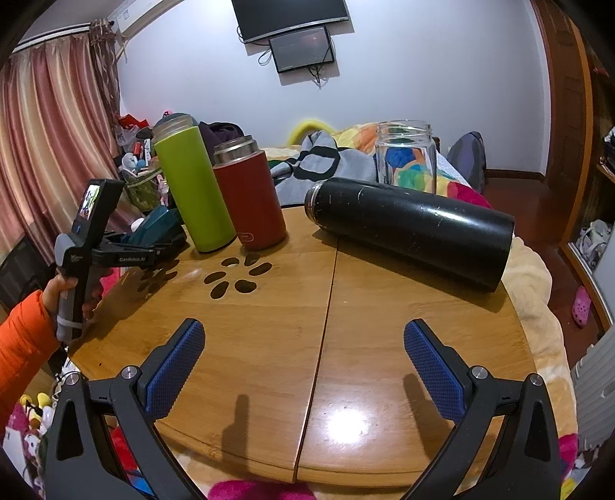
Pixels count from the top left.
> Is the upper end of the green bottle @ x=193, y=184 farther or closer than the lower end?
Closer
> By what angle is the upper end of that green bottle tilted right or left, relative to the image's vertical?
21 degrees left
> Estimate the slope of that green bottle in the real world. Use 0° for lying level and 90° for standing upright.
89 degrees
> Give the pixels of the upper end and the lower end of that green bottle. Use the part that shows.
x=170, y=119 and x=220, y=247
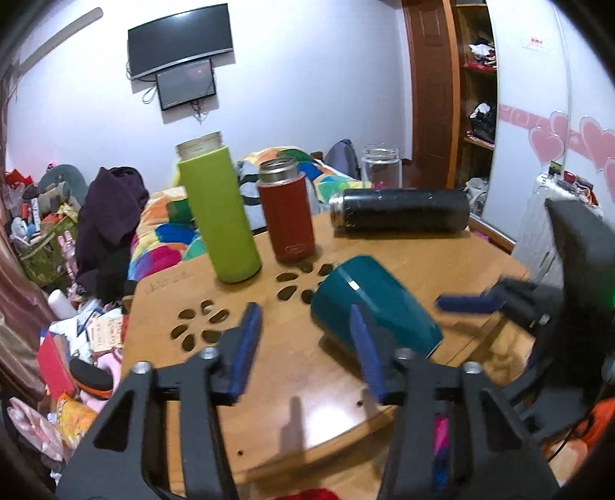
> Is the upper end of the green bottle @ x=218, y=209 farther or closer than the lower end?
Closer
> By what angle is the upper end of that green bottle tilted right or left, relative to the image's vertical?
16 degrees left
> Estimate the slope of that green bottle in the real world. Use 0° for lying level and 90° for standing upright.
89 degrees
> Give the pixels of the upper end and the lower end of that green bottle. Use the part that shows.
x=200, y=136 and x=241, y=281
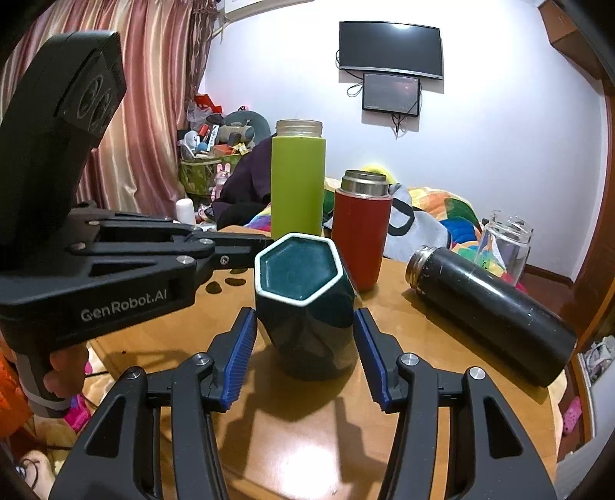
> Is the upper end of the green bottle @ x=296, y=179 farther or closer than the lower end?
Closer
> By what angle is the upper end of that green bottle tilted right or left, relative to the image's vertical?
0 degrees
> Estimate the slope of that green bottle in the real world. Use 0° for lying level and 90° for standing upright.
89 degrees
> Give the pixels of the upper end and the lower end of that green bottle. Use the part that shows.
x=296, y=119 and x=296, y=239
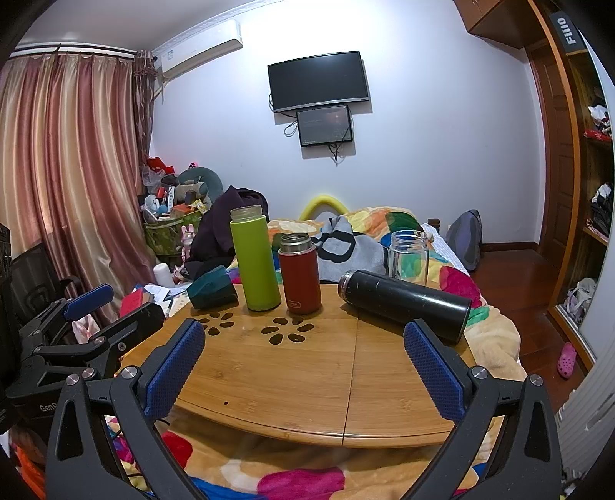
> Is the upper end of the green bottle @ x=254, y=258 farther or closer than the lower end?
Closer
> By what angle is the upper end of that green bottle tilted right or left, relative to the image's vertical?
10 degrees left
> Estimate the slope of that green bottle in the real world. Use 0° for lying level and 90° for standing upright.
89 degrees
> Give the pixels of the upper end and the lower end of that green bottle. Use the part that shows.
x=246, y=206 and x=265, y=310
